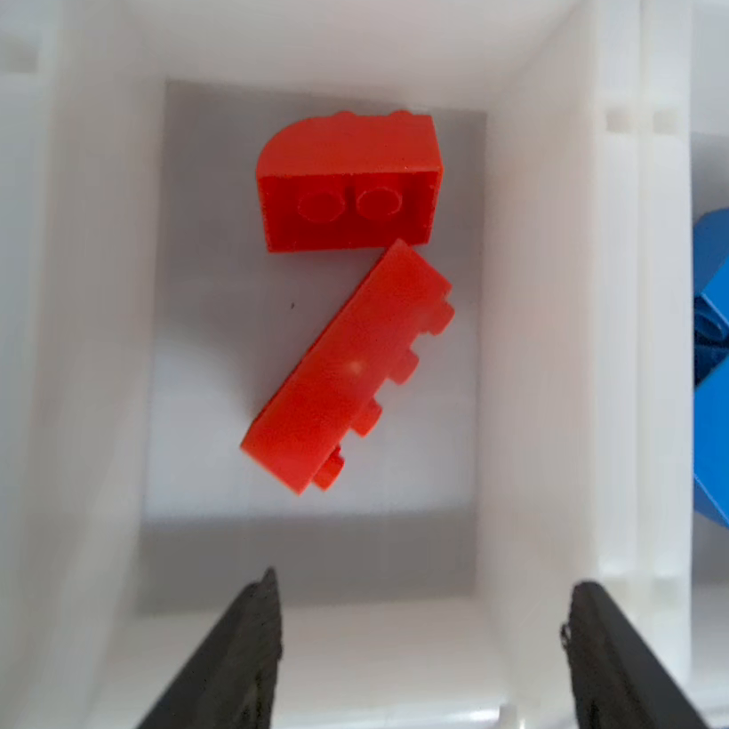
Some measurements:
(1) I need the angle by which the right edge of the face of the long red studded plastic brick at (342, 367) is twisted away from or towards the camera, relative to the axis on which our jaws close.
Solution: away by 7°
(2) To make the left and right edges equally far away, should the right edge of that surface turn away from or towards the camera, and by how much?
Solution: turn it towards the camera by 1°
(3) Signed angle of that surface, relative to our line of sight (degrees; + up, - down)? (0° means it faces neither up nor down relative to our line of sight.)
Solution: -3
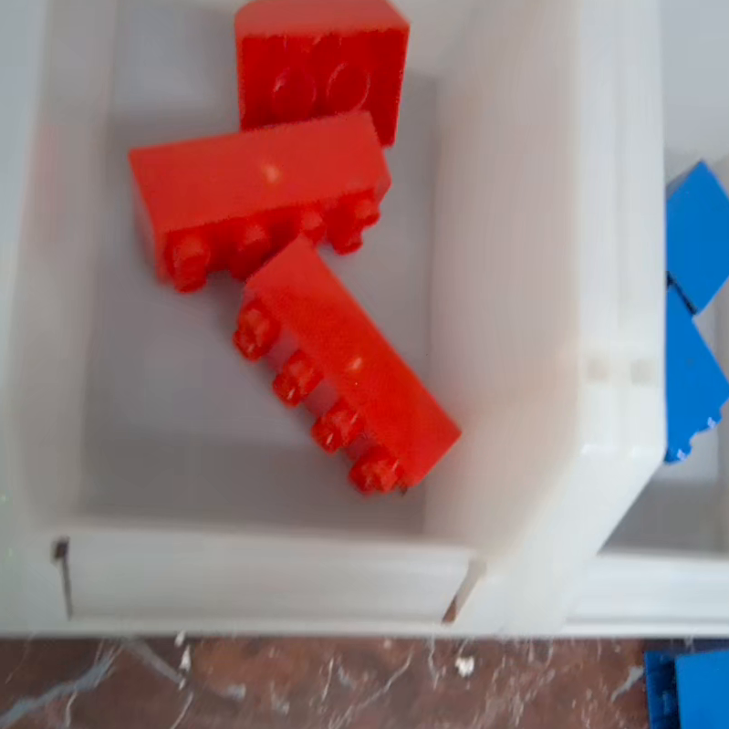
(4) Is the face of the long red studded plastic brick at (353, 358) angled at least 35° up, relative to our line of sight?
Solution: nope
